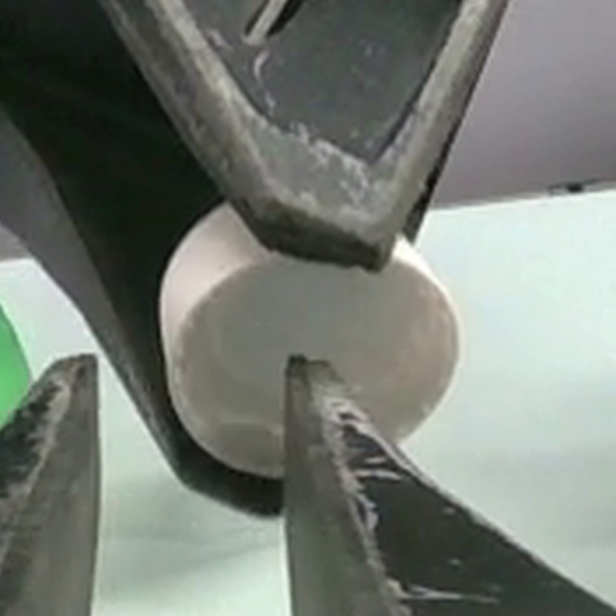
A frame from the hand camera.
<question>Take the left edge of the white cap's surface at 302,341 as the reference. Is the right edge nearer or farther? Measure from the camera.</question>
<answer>farther</answer>
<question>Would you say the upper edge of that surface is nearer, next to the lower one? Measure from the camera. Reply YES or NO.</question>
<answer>YES</answer>
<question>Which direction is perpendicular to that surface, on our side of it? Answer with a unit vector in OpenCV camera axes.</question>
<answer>(0.25, 0.50, -0.83)</answer>
